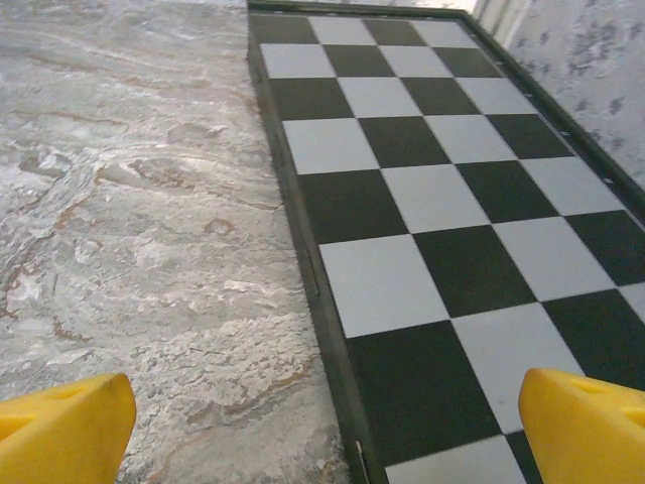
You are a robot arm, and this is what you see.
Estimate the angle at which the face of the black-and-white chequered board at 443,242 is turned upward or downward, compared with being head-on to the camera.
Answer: 40° upward
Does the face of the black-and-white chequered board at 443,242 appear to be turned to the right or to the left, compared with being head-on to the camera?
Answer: to the right
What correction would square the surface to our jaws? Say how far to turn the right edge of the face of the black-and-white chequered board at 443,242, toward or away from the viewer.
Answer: turn it 9° toward the viewer
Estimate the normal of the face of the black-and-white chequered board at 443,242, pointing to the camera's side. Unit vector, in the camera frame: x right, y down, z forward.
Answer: (0.13, -0.60, -0.79)
